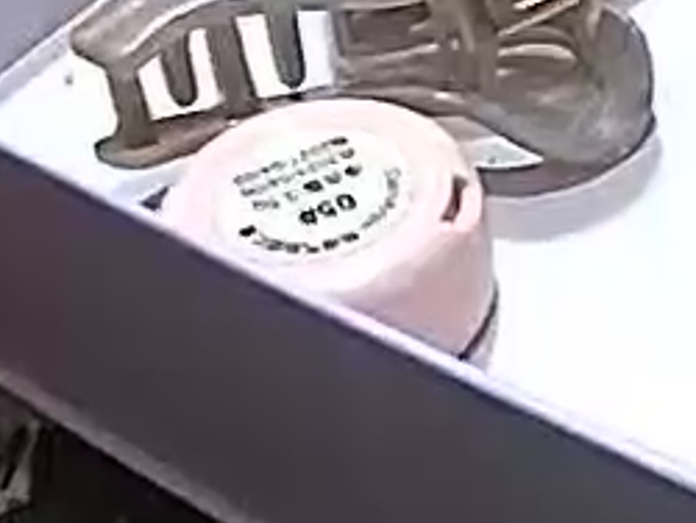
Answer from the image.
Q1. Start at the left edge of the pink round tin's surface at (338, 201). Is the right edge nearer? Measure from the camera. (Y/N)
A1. Y

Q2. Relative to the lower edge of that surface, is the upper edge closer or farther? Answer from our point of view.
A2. Farther.

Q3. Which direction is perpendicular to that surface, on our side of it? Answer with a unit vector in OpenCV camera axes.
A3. x=-0.15, y=-0.74, z=-0.66

